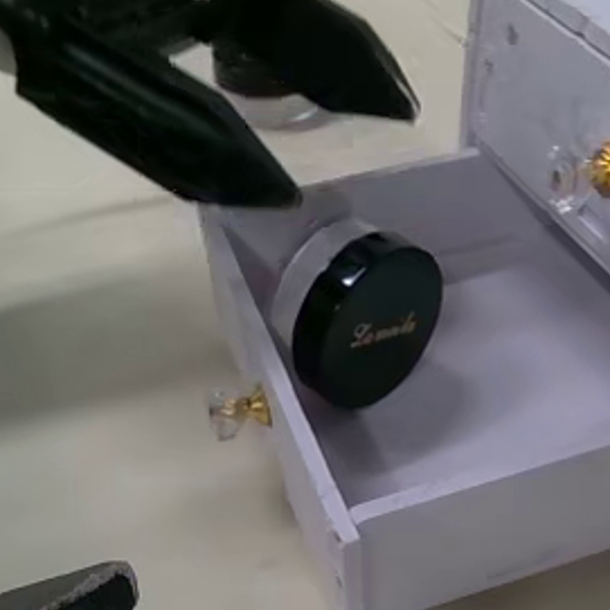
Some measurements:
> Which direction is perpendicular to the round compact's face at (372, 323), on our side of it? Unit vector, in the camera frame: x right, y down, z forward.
[0.66, 0.43, -0.62]
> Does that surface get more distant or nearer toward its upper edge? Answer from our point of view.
Nearer.
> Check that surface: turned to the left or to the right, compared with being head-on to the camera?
Right.
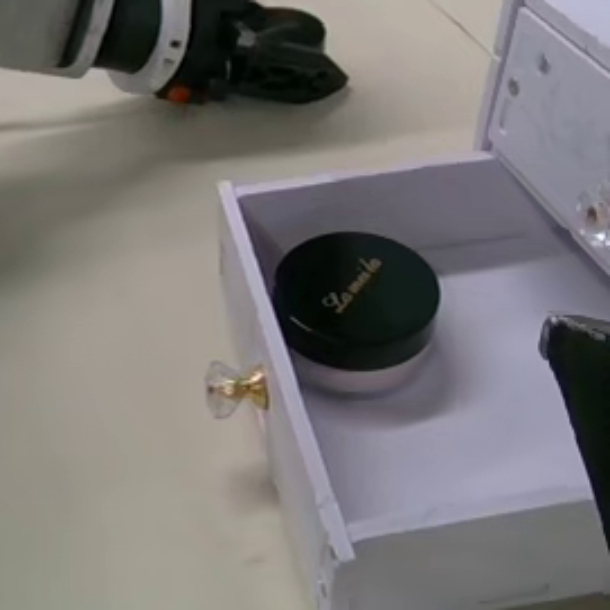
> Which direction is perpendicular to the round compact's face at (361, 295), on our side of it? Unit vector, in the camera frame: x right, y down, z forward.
[0.06, -0.66, -0.75]
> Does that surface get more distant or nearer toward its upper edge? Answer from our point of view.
More distant.
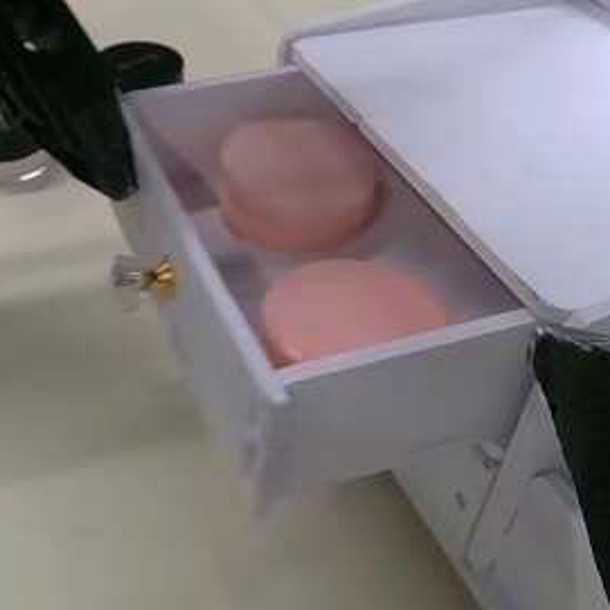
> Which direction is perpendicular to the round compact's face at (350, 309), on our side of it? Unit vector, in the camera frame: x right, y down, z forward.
[0.05, -0.76, -0.65]
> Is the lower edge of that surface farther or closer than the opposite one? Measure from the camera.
Closer.
